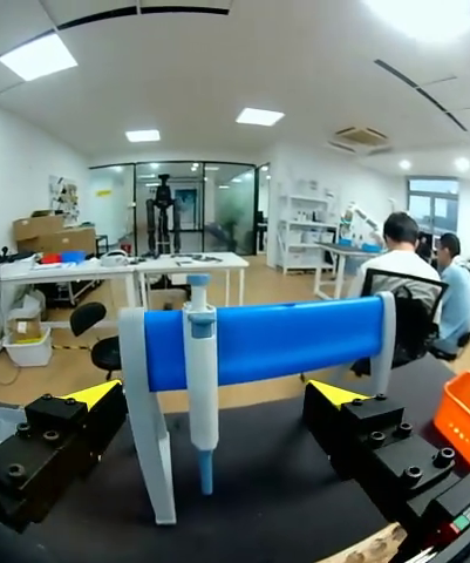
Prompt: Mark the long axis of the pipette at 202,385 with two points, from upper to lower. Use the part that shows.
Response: 198,273 and 208,494

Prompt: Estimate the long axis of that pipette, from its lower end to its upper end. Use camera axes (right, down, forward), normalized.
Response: (-0.02, -1.00, -0.04)

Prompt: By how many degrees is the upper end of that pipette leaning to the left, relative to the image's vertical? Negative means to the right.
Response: 3

